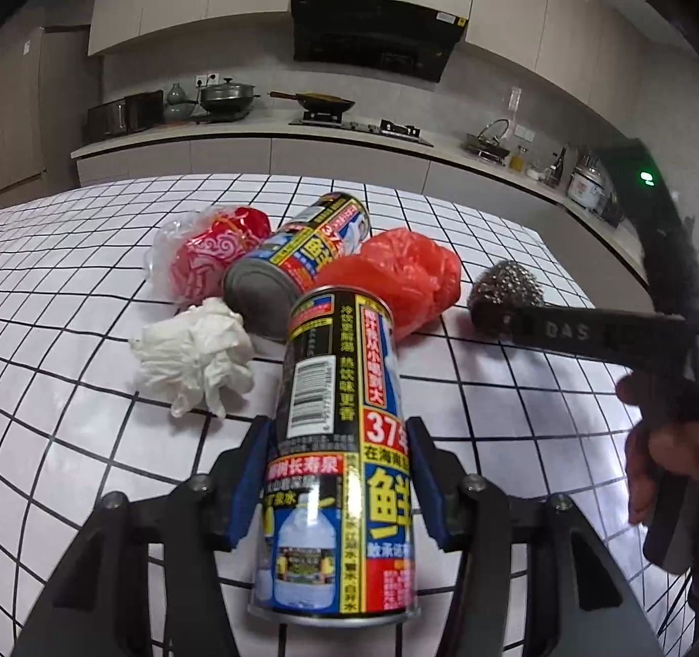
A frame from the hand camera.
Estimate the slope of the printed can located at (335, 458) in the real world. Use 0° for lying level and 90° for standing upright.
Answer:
4 deg.
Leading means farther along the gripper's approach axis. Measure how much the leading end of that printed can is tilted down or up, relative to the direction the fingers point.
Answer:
35 deg up.
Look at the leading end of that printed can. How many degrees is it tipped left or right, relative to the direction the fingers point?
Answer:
2 deg right.
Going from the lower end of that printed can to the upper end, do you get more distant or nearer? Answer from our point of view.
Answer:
More distant.
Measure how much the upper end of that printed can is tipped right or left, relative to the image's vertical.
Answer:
2 deg right.
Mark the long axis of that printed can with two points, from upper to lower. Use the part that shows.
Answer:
(340, 286) and (330, 626)
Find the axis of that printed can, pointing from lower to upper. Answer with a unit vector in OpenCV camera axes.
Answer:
(0.00, -0.73, 0.68)
